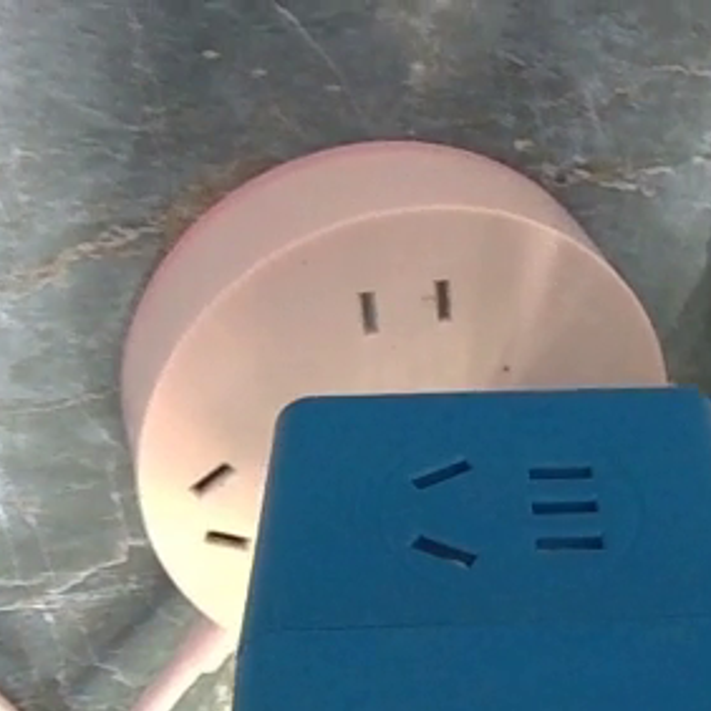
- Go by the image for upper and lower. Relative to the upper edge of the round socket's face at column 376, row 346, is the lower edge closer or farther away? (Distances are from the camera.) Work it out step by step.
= Normal (right, down, forward): [0.21, 0.47, -0.86]
Result: Farther away
